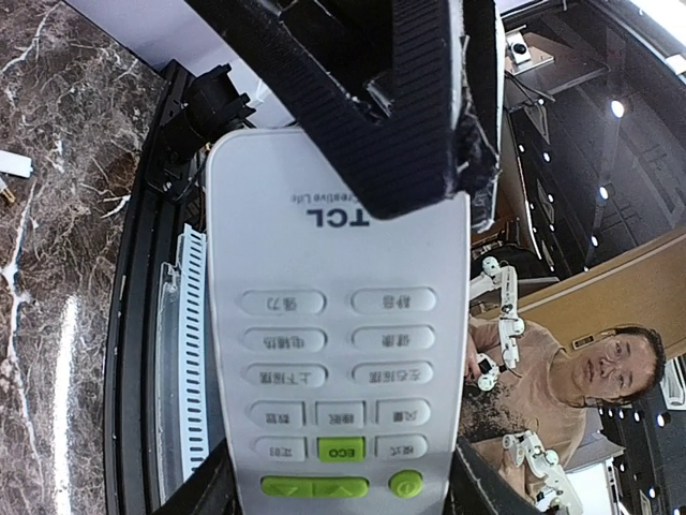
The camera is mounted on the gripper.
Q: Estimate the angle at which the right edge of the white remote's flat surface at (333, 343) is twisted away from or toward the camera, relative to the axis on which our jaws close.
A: 0°
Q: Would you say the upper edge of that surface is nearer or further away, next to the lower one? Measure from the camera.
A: Nearer
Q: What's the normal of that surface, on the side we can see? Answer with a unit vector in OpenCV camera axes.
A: [0.01, 0.09, -1.00]
